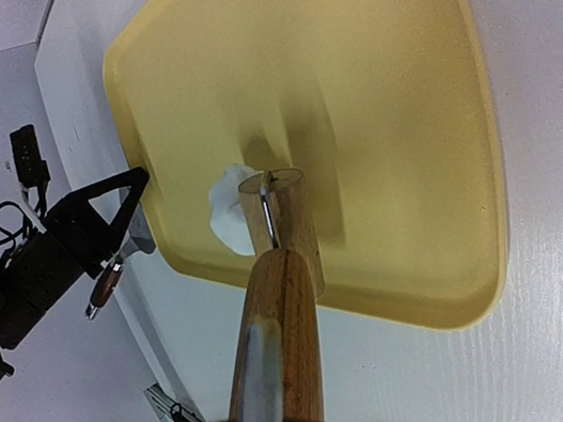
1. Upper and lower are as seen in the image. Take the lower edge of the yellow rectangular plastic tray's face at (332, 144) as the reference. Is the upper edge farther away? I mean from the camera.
no
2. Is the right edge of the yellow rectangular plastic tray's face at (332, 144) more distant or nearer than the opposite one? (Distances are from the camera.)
nearer
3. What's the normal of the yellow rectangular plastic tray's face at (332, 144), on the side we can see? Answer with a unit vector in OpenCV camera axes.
x=-0.67, y=0.35, z=-0.65
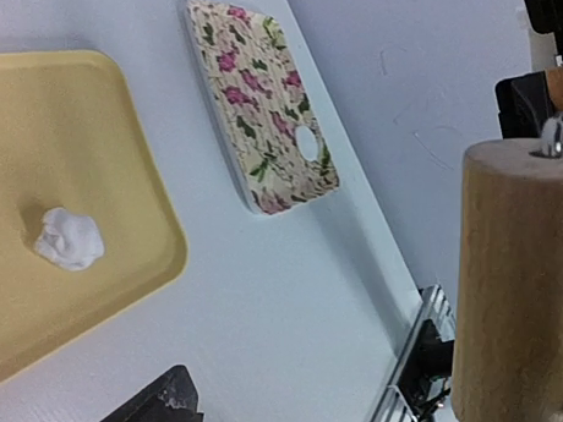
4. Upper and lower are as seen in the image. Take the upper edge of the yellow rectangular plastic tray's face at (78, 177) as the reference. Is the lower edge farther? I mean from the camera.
no
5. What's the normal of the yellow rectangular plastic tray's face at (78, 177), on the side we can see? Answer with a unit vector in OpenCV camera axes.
x=0.75, y=-0.30, z=-0.59
